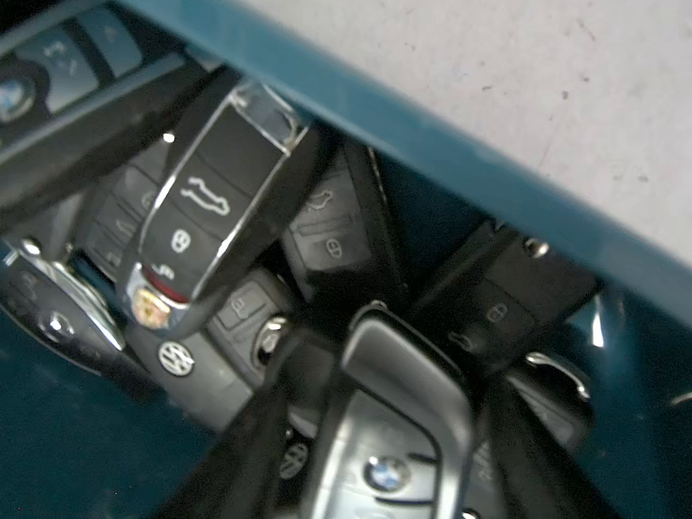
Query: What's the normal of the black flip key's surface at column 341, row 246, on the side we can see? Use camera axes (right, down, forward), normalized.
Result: (-0.24, 0.46, -0.86)
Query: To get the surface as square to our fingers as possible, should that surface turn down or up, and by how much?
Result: Turn it 8 degrees down
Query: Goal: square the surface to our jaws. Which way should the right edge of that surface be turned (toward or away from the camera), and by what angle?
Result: Turn it 7 degrees away from the camera
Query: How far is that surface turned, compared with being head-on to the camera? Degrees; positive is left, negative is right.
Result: 16
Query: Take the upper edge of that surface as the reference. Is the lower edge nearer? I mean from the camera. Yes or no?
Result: No
